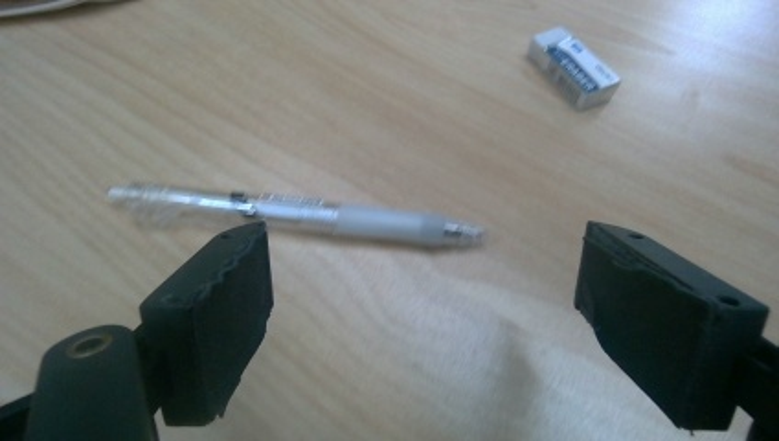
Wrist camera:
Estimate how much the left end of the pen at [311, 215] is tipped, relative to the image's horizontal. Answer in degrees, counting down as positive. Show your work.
Ends: left [109, 190]; right [483, 236]
Result: -7
